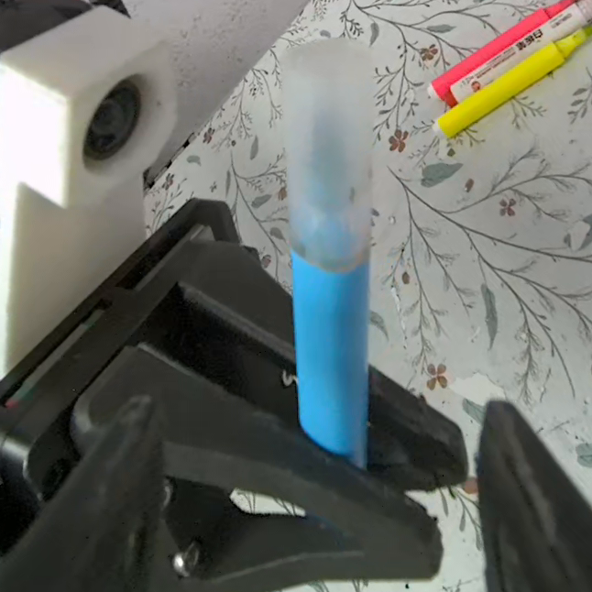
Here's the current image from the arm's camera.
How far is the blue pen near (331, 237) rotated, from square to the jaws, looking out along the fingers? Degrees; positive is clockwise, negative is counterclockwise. -1
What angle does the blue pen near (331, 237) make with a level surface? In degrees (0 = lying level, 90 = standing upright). 48°
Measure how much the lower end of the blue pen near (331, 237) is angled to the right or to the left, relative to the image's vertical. 0°
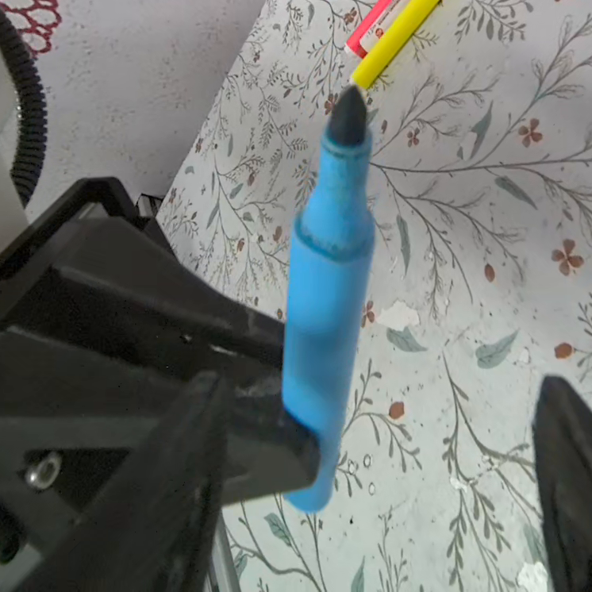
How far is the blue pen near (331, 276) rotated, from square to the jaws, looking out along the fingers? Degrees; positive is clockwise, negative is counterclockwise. 7
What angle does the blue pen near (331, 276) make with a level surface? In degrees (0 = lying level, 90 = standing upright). 31°
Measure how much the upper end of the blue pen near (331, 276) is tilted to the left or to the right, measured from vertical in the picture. 5° to the right
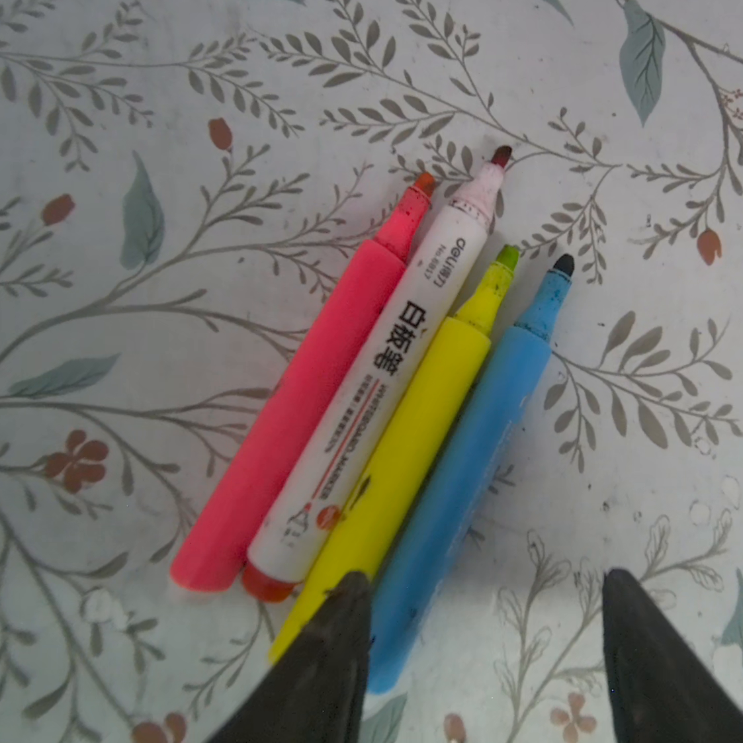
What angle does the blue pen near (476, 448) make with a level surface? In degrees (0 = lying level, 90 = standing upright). 1°
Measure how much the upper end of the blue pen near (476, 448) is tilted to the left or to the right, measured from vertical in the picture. 27° to the right
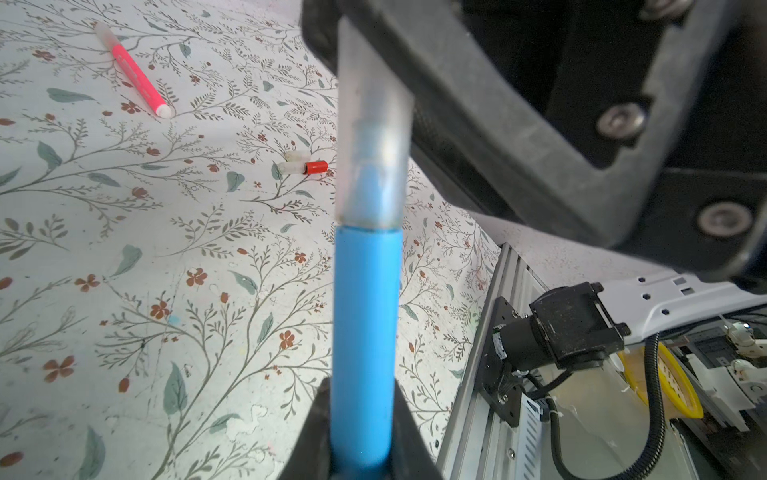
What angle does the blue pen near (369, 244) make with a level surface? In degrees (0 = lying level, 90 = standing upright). 40°
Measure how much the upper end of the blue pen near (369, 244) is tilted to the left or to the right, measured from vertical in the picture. 1° to the right
